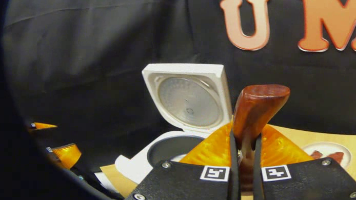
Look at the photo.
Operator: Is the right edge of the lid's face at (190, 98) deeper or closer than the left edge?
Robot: closer
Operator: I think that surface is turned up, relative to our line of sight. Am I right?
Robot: no
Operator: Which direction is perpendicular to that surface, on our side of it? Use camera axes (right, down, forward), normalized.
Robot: (-0.60, 0.56, -0.57)
